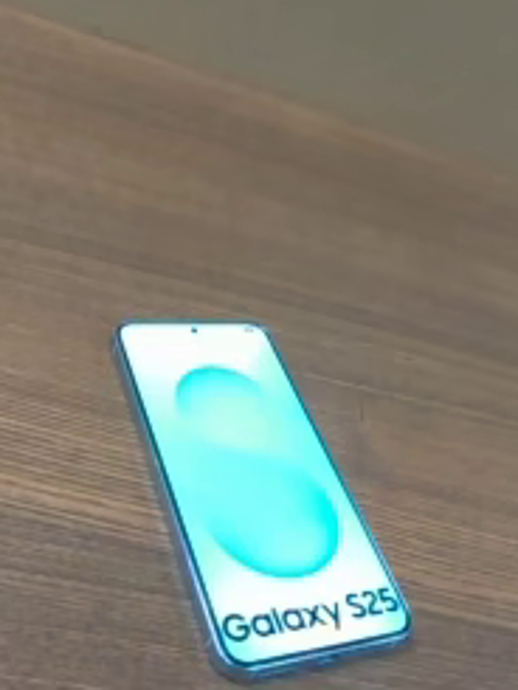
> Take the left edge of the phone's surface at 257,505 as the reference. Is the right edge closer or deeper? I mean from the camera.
deeper
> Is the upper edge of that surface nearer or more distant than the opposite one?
more distant
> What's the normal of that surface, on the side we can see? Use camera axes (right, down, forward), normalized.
(0.32, -0.72, -0.62)
